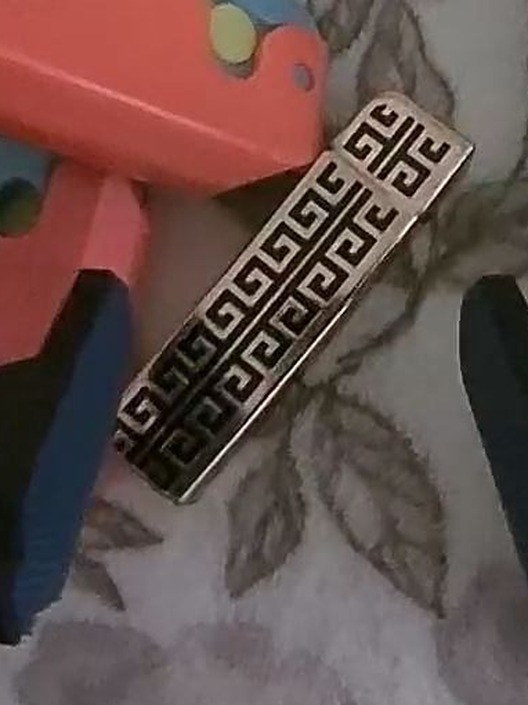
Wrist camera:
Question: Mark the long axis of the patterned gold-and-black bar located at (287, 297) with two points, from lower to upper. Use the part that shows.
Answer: (142, 480) and (426, 109)

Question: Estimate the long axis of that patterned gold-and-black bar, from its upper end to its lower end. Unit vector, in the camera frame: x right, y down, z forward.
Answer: (-0.60, 0.79, 0.09)

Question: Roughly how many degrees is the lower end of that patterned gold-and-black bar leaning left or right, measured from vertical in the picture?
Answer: Left by 37 deg

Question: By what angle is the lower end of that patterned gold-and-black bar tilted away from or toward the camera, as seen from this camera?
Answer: Away by 2 deg

